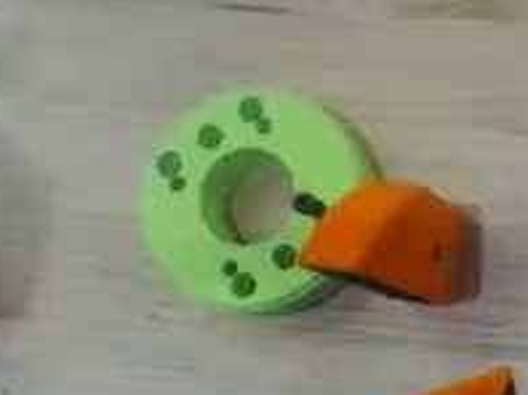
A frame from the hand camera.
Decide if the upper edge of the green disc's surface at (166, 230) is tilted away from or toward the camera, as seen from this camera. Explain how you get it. Normal (right, down, forward): (-0.46, -0.21, -0.86)
Result: away
